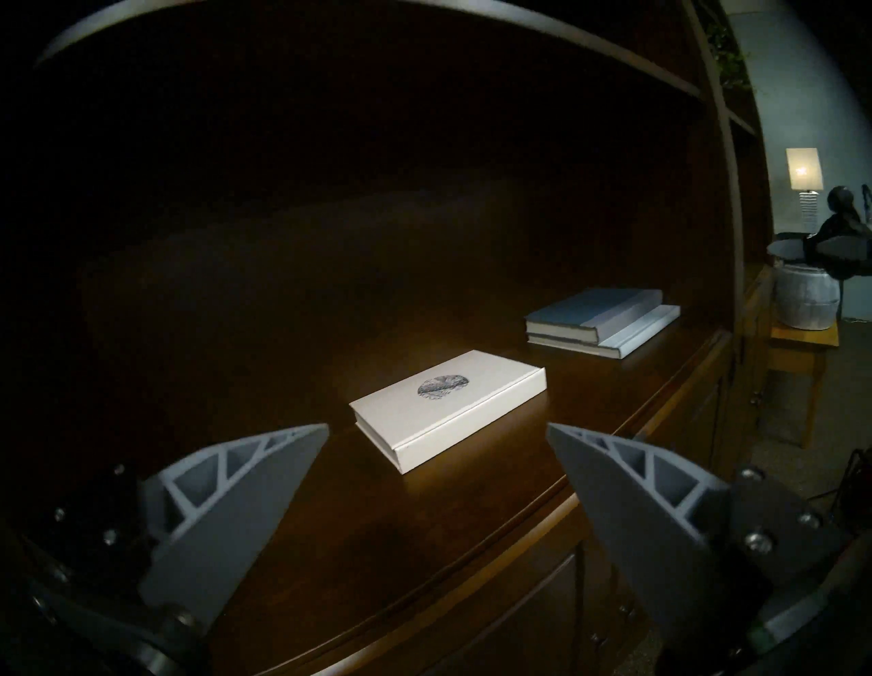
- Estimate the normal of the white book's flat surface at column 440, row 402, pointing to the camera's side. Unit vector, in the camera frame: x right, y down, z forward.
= [-0.23, -0.93, -0.27]
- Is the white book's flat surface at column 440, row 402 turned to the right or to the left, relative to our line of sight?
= left
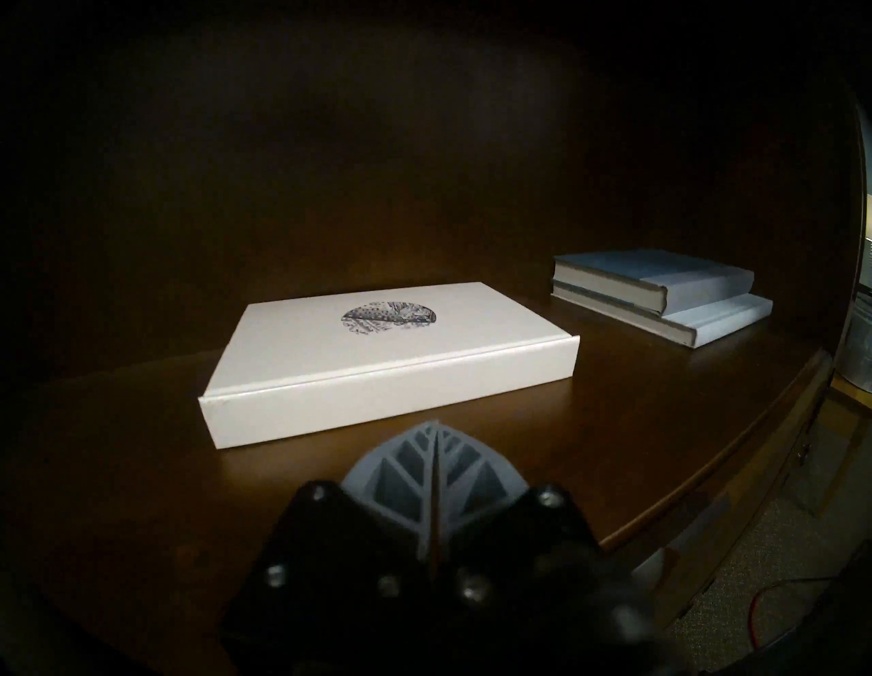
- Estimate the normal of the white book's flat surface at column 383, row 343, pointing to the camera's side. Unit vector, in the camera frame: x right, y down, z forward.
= [-0.01, -0.92, -0.39]
